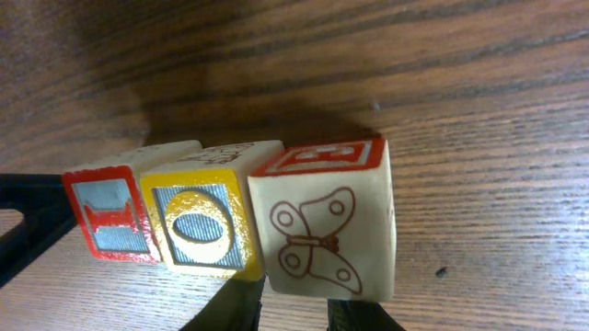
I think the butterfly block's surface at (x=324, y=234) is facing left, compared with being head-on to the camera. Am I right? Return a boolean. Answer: true
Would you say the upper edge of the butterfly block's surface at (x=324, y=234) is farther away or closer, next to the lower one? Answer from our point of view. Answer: closer
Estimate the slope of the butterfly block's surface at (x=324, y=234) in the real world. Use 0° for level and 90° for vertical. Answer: 2°
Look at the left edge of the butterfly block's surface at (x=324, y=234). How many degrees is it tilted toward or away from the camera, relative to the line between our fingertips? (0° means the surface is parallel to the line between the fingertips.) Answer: 18° away from the camera
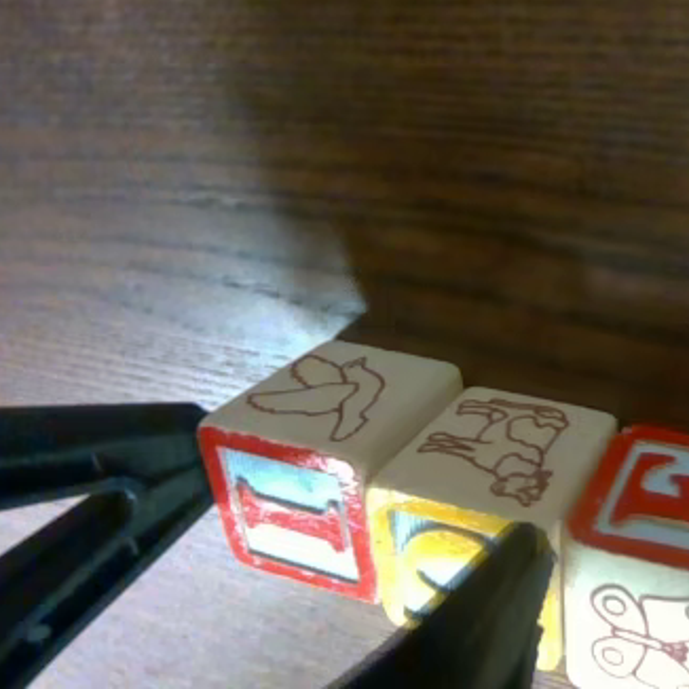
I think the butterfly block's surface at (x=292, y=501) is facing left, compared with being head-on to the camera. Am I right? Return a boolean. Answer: true
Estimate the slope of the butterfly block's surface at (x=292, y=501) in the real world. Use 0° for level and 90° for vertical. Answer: 1°
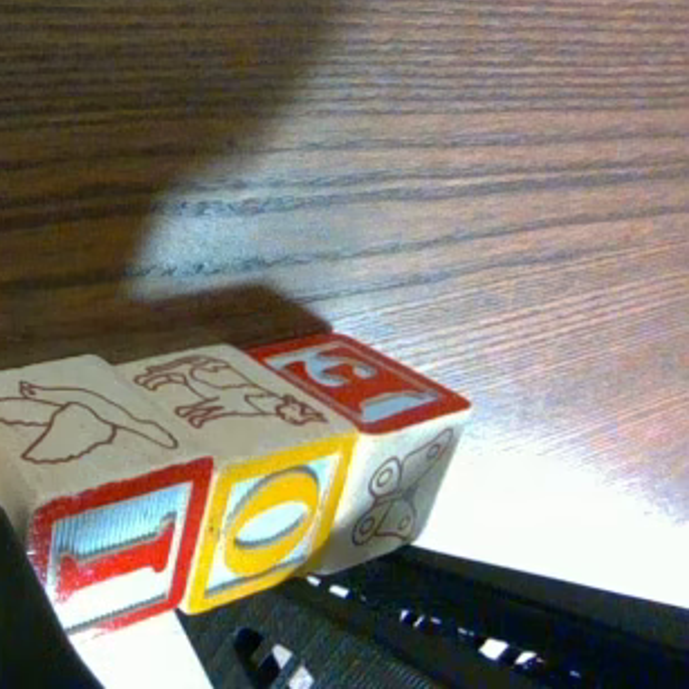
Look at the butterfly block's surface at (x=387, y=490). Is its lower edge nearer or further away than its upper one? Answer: further away
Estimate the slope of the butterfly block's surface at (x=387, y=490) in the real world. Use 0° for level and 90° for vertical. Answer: 1°
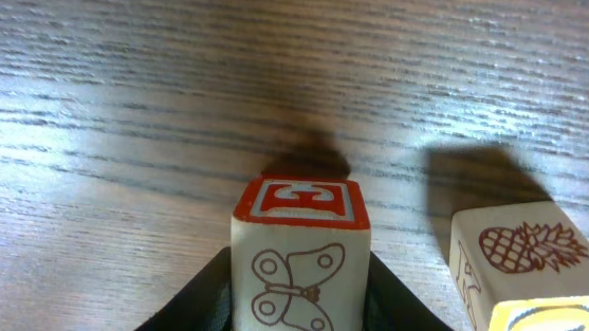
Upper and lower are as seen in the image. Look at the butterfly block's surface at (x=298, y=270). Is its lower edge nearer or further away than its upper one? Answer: further away
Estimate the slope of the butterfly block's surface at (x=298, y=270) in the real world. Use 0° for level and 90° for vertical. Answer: 21°
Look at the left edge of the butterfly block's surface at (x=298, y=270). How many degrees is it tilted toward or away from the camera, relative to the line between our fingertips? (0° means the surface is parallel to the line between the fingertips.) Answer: 0°
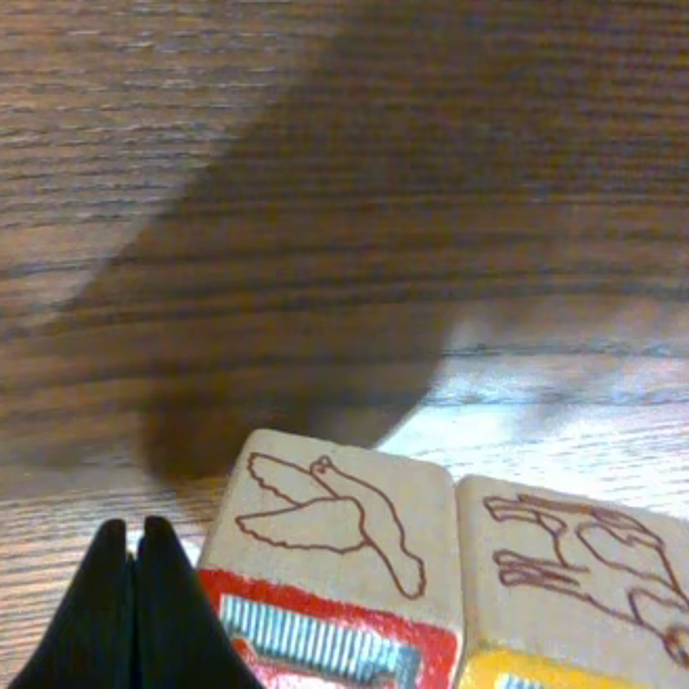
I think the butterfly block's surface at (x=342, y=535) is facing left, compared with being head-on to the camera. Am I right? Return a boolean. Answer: false
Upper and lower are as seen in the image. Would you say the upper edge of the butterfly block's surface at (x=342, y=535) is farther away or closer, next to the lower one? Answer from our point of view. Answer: farther away
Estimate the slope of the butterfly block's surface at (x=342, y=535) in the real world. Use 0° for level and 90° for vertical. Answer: 83°
